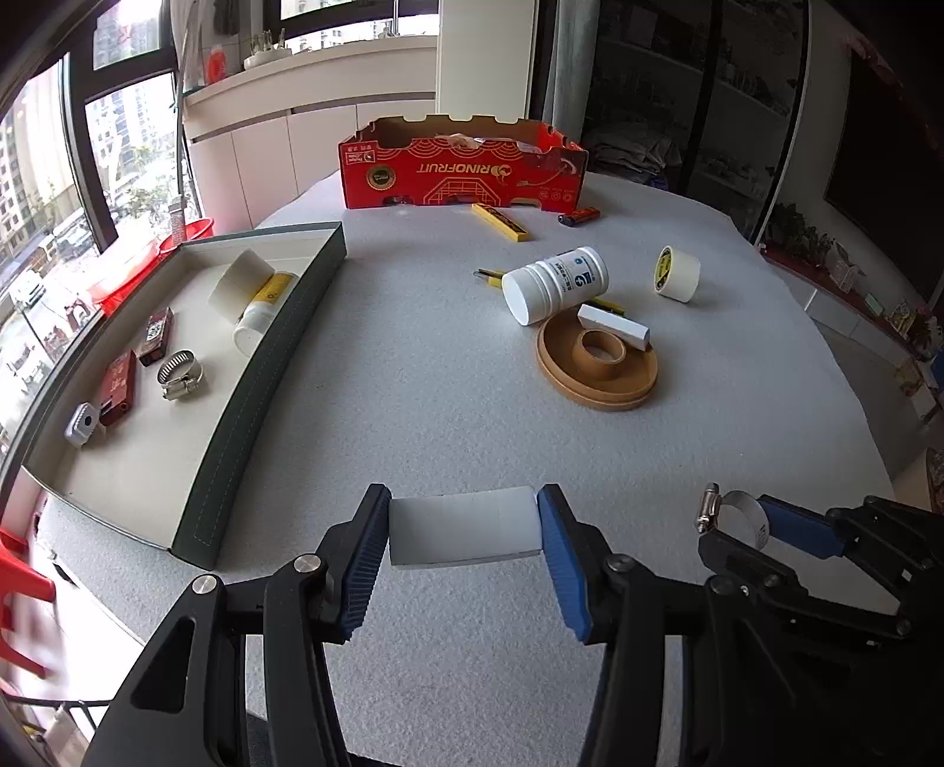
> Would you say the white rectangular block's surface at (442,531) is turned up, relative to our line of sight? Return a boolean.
True
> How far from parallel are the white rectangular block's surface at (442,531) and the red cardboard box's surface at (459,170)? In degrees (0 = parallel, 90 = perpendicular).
82 degrees.
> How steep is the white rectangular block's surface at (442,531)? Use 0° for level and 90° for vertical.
11 degrees.
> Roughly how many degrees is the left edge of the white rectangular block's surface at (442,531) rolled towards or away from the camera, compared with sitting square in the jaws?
3 degrees away.
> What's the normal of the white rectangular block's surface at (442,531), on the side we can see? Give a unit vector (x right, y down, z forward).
(-0.02, -0.52, -0.85)
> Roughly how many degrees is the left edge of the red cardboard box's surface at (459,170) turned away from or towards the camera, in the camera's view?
1 degree towards.
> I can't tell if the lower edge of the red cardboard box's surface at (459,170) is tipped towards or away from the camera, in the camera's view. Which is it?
Away.
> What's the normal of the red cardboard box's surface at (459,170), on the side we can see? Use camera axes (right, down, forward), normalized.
(0.04, 0.77, -0.63)
